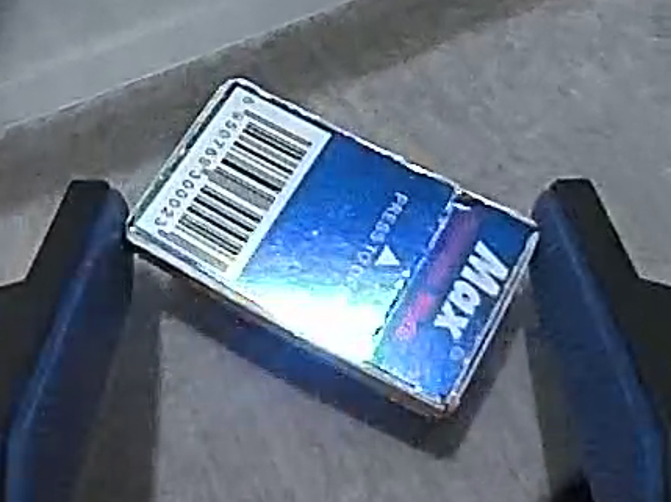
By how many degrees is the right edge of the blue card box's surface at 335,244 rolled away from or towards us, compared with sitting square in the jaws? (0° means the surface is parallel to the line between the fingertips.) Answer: 2 degrees towards.
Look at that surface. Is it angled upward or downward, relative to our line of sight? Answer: Up.
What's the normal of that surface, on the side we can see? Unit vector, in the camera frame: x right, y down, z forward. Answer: (-0.01, -0.33, -0.94)
